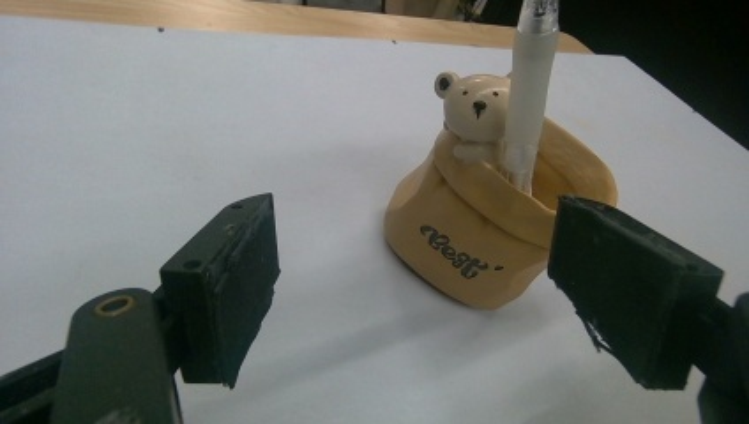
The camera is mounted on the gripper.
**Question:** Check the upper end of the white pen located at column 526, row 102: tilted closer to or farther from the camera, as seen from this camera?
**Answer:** closer

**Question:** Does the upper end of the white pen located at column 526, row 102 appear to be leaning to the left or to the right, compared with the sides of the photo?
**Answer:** right

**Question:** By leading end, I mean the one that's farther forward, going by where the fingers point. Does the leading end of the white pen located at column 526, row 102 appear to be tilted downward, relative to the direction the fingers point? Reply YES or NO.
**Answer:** YES

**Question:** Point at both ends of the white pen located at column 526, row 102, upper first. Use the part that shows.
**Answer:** column 541, row 0 and column 513, row 191

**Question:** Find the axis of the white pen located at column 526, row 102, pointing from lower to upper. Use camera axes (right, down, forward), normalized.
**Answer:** [-0.17, -0.64, -0.75]

